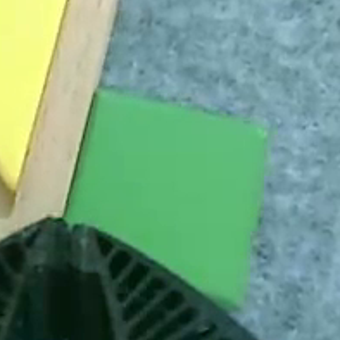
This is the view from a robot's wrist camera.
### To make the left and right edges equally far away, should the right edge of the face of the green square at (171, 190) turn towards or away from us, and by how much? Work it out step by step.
Normal (right, down, forward): [0.13, -0.20, -0.97]
Result: Turn it 8 degrees towards us

